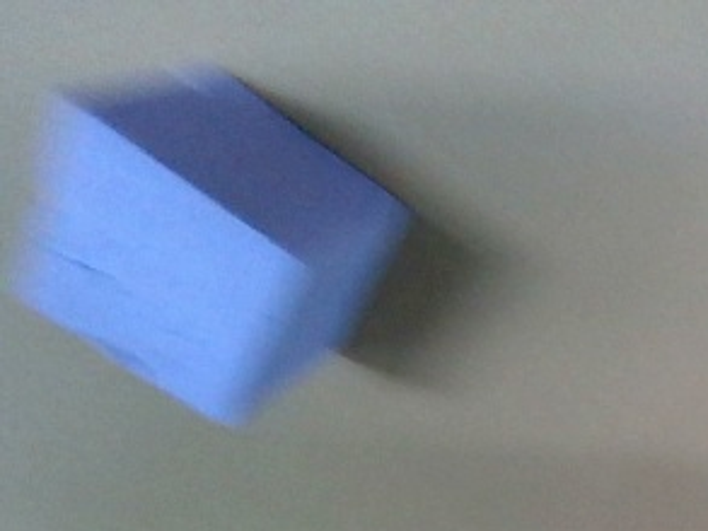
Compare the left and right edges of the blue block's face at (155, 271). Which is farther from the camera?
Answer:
The left edge.
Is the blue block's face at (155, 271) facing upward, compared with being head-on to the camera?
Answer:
Nope.
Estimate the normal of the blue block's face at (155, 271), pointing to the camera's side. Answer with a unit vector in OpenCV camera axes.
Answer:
[-0.48, 0.29, -0.83]
